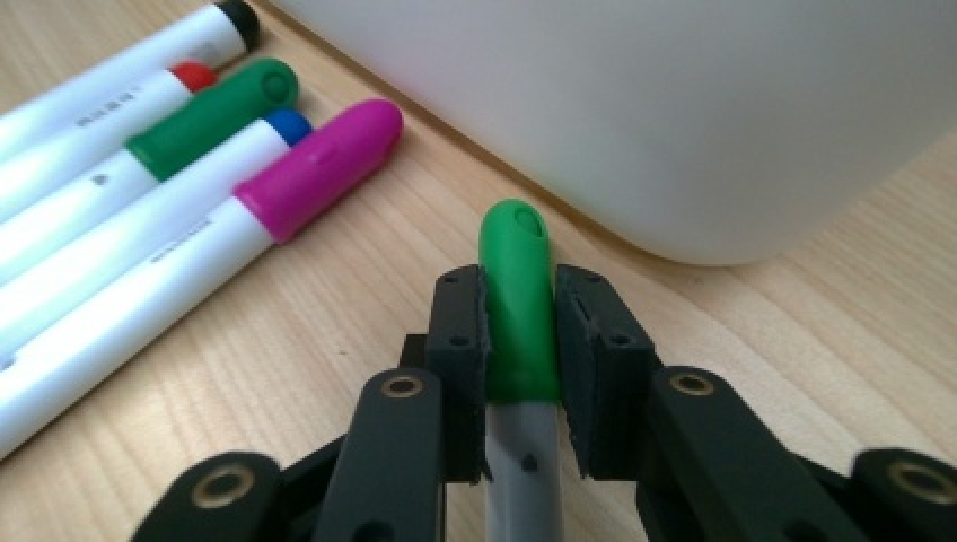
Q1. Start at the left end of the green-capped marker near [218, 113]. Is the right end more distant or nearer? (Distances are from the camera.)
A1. more distant

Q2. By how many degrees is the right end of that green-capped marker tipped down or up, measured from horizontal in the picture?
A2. 33° up

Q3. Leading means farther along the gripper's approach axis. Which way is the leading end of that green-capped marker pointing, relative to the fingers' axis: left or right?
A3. right

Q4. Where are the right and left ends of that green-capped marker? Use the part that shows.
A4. [289, 67] and [141, 163]

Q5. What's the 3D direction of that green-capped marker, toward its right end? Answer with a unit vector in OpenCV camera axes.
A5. x=0.68, y=-0.65, z=0.33

